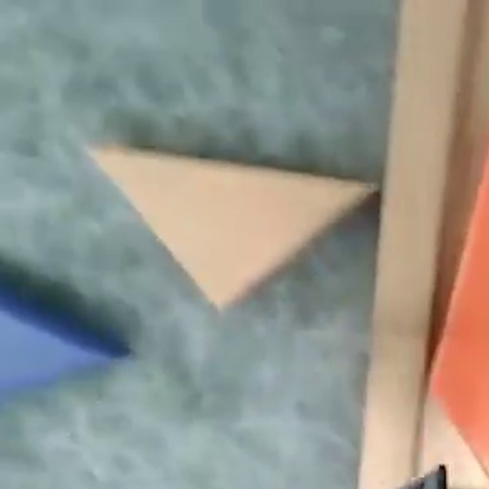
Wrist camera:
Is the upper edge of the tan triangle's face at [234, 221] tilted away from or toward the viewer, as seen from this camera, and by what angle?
toward by 5°

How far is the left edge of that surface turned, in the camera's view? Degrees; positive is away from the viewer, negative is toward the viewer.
22

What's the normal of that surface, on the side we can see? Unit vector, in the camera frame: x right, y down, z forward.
x=-0.36, y=0.10, z=-0.93

